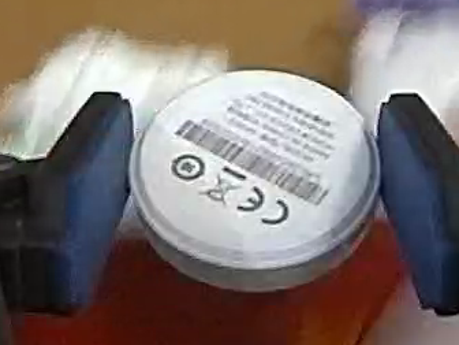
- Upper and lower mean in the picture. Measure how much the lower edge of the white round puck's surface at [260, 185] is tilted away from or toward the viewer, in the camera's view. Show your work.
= Normal (right, down, forward): x=-0.01, y=-0.47, z=-0.88
Result: toward by 28°
